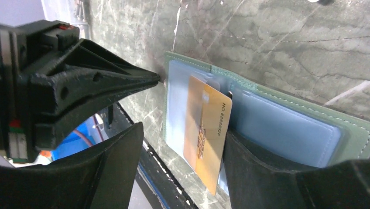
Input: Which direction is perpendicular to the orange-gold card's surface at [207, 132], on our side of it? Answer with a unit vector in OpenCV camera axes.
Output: x=-0.83, y=0.18, z=-0.53
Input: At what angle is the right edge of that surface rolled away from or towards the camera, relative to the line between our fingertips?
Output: towards by 55°
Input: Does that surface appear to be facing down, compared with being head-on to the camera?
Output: yes
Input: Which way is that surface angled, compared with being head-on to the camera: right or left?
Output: left
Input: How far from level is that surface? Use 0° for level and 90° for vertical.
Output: 6°
